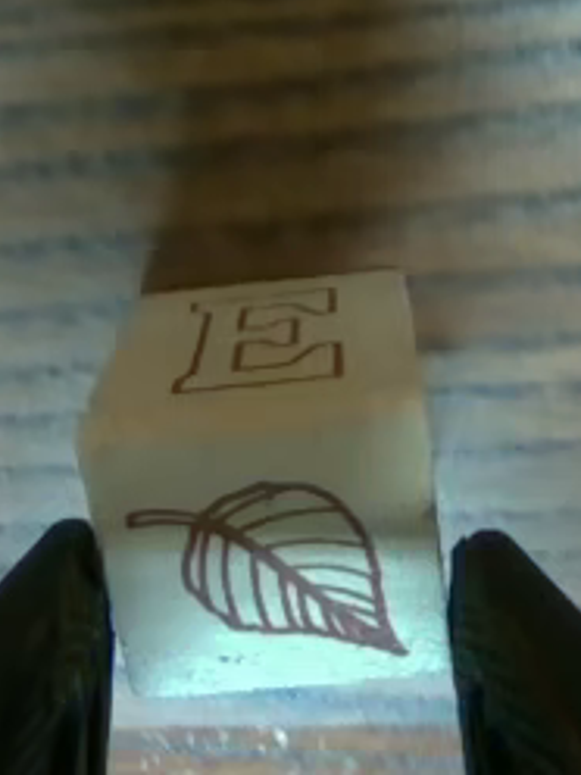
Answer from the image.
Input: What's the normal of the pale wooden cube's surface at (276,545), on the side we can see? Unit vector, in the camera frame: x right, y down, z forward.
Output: [0.00, 0.44, -0.90]
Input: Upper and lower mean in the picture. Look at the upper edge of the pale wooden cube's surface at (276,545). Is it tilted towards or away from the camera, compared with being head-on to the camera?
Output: towards the camera
